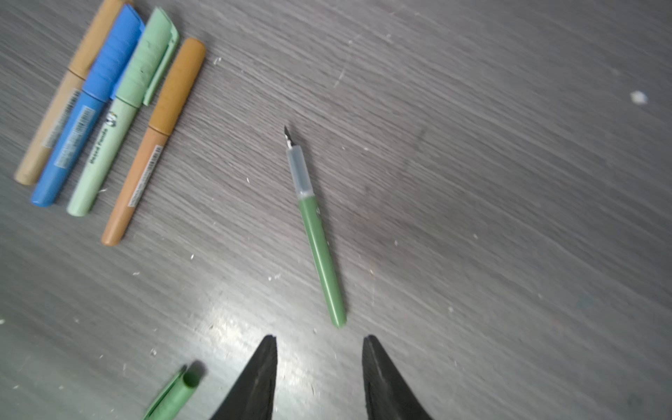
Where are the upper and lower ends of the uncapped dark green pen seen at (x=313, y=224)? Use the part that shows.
(x=287, y=125) and (x=341, y=327)

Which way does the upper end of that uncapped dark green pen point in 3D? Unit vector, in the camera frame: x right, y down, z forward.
(-0.27, -0.96, -0.04)

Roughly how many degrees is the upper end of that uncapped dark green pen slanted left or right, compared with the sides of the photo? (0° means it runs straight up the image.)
15° left

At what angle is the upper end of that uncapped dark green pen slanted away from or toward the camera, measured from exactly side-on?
5° toward

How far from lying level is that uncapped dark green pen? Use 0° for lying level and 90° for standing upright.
1°

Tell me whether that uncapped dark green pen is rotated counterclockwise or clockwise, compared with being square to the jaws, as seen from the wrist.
counterclockwise

